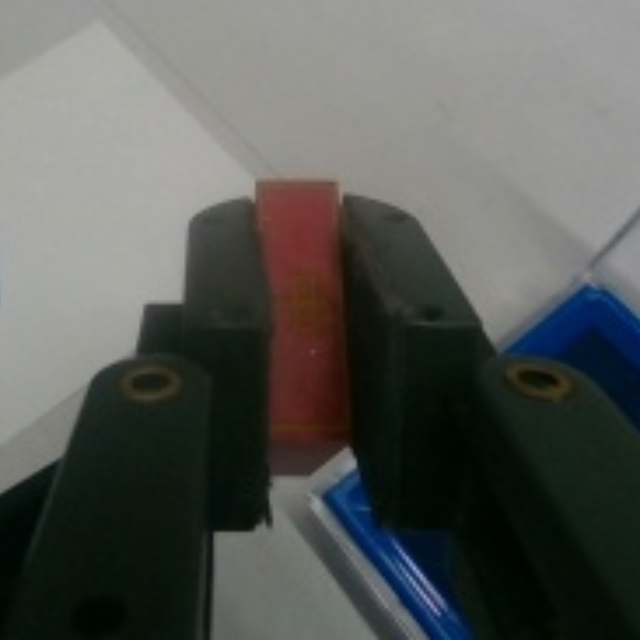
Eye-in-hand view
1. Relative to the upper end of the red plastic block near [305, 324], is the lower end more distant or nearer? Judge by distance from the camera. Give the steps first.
Ends: lower [314, 473]; upper [297, 181]
Axis, upper to lower (right, down, forward): x=0.06, y=0.93, z=-0.37
Result: nearer
